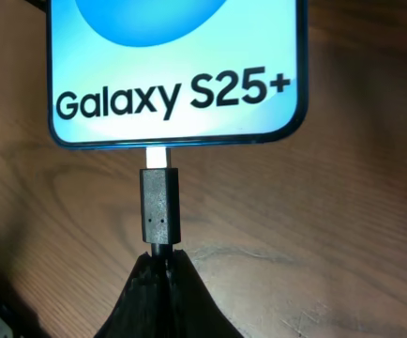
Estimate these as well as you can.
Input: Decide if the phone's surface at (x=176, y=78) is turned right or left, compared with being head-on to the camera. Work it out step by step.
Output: Normal (right, down, forward): (-0.15, 0.01, -0.99)
Result: left
